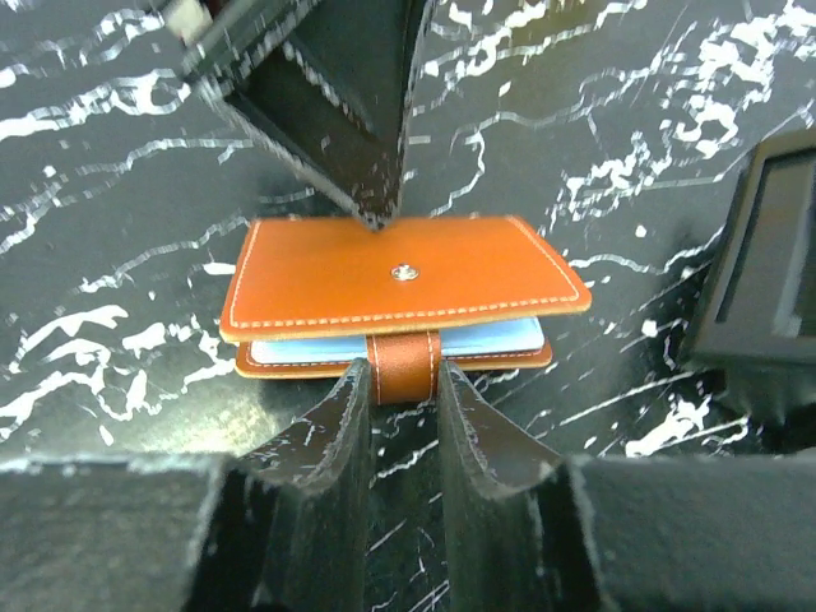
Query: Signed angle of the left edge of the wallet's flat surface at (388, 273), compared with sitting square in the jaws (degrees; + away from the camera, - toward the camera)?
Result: -1
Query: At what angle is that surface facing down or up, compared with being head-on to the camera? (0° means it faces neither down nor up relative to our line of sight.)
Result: Up by 60°
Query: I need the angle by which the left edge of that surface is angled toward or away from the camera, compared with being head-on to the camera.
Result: Away by 2°
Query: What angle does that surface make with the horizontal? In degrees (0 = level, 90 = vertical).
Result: 29°
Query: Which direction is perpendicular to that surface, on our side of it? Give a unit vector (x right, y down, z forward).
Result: (0.00, -0.83, -0.56)
